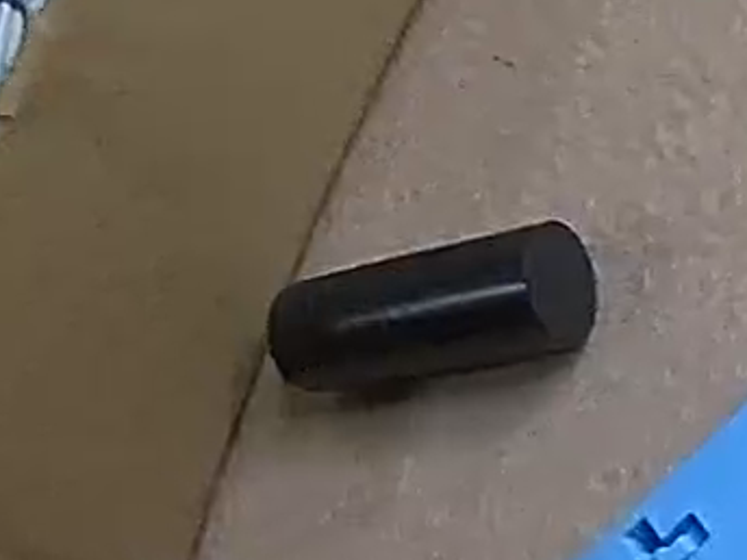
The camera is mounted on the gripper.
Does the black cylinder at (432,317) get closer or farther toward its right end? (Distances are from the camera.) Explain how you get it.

Ends: right (597,277); left (269,358)
Axis, left to right (right, down, forward): (0.75, -0.19, -0.64)
Result: closer

